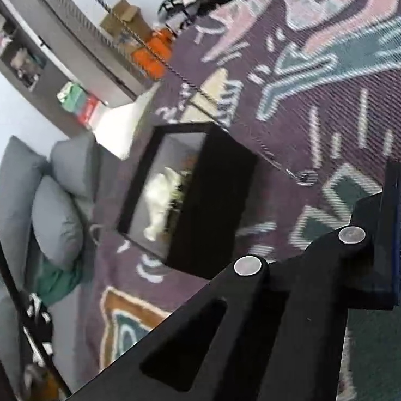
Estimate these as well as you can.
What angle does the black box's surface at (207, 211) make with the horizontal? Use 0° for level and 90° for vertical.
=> 90°
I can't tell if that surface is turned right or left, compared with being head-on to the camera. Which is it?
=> Right
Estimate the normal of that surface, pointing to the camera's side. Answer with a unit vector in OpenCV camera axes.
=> [0.56, 0.10, -0.82]
